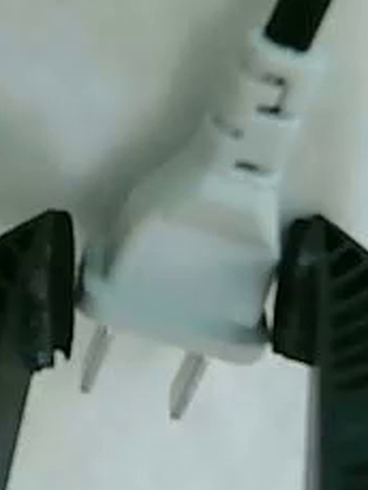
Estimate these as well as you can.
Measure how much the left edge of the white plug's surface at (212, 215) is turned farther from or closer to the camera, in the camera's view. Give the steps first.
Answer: Normal (right, down, forward): [-0.03, 0.60, -0.80]
Result: 0°
